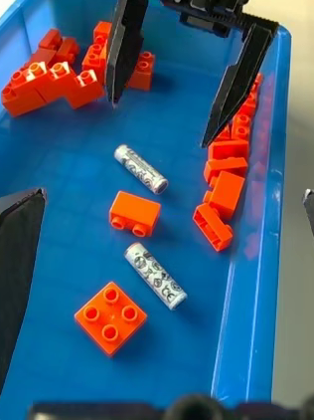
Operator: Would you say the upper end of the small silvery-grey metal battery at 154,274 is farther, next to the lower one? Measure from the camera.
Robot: yep
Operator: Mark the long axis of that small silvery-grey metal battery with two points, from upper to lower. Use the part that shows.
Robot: 129,246 and 179,303
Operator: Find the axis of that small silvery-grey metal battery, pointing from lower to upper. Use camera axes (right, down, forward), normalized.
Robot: (-0.65, -0.67, 0.36)
